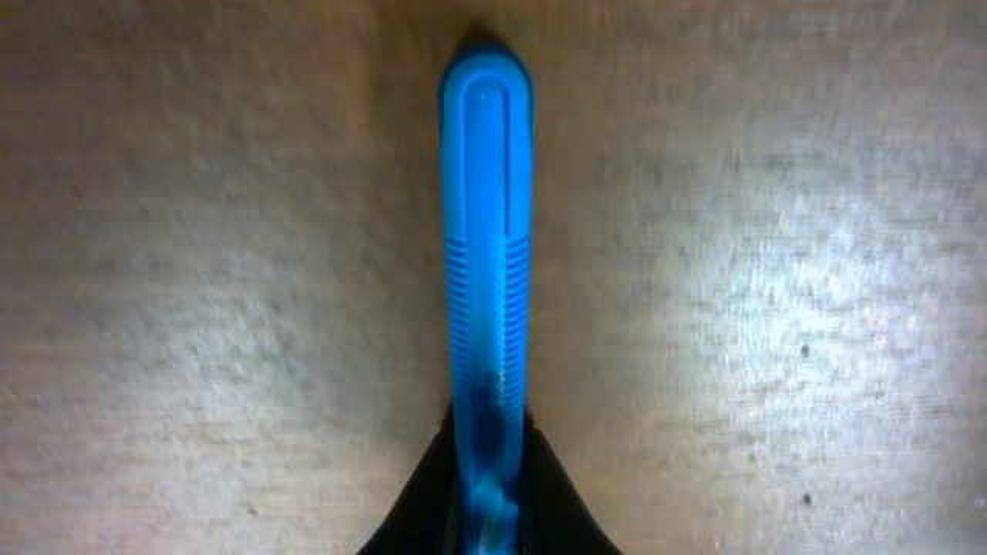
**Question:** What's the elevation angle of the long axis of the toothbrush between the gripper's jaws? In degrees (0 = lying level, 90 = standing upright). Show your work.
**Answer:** Ends: upper (485, 48); lower (489, 554)
Axis, lower to upper (right, down, forward): (0.00, -0.92, -0.40)
Up: (0.03, 0.56, -0.83)
Result: 10°

